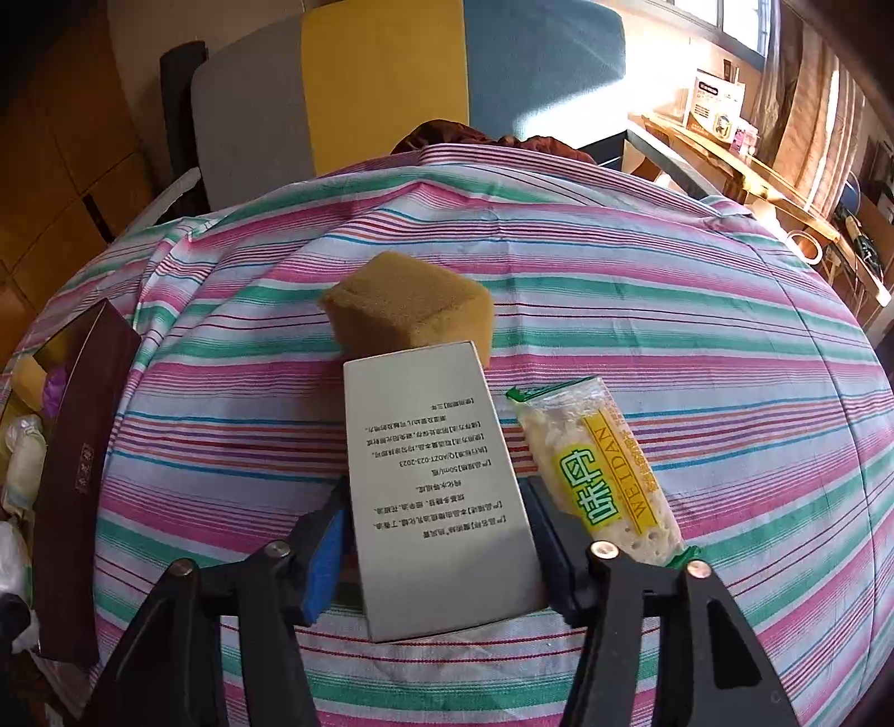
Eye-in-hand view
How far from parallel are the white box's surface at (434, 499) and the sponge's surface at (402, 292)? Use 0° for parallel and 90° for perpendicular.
13 deg.
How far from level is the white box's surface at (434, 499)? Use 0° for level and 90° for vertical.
2 deg.
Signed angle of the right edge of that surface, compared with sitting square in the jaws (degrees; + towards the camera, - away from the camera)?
1
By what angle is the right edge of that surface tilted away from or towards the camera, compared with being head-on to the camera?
Towards the camera by 2 deg.
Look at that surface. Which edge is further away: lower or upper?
The upper edge.
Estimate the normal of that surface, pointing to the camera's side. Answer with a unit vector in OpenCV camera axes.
x=0.00, y=-0.57, z=-0.82
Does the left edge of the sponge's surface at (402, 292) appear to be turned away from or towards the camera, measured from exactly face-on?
Away from the camera.
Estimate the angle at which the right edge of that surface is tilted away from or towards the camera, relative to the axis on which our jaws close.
Towards the camera by 12 deg.
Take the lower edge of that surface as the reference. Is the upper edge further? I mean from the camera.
Yes.
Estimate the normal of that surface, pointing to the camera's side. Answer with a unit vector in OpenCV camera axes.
x=-0.18, y=-0.67, z=-0.72
